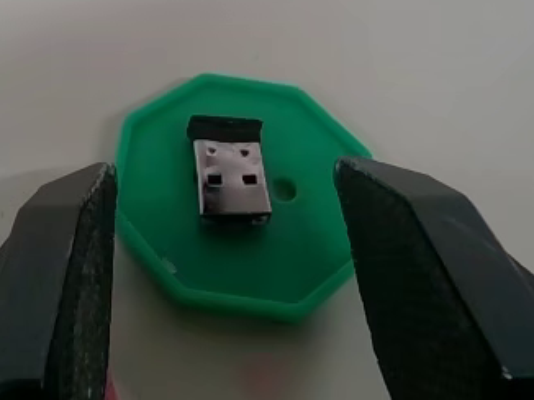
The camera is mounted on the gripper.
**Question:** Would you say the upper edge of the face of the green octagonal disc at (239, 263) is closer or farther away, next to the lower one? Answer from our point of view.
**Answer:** farther away

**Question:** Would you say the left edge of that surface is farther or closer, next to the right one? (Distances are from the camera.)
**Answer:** closer

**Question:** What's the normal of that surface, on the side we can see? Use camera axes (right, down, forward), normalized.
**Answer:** x=0.20, y=-0.52, z=-0.83

